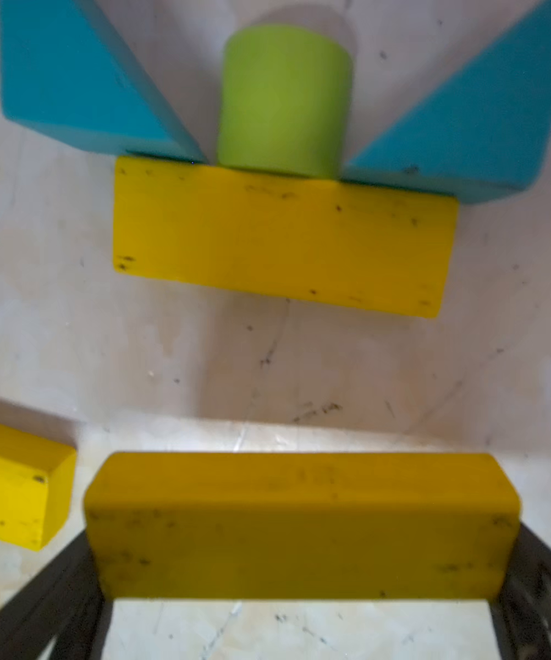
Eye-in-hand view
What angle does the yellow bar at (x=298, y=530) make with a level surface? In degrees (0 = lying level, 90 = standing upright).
3 degrees

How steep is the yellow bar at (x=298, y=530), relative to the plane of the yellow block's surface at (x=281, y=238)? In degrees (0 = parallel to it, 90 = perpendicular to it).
3 degrees

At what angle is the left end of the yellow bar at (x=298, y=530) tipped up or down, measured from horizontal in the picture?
Up by 1 degree

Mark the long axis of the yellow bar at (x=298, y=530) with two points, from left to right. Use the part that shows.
(x=78, y=527) and (x=526, y=532)

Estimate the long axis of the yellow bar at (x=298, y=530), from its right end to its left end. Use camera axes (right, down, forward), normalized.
x=-1.00, y=-0.01, z=0.04

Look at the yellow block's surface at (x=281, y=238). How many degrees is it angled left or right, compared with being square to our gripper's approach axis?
Left by 3 degrees

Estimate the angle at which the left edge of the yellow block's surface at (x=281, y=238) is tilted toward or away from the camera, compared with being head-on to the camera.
Away by 5 degrees

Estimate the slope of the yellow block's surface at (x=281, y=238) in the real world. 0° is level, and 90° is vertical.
0 degrees

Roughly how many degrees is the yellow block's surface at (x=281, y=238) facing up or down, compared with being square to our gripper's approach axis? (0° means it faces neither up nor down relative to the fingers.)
Up by 16 degrees

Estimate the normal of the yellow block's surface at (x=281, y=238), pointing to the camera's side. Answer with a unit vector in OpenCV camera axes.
x=-0.10, y=0.20, z=-0.98

